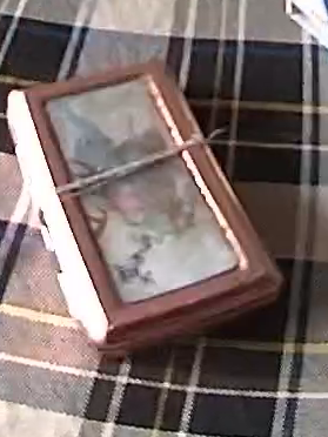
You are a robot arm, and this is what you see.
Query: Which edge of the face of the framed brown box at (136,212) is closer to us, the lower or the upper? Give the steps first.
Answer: Normal (right, down, forward): x=0.05, y=-0.42, z=-0.91
Result: the lower edge
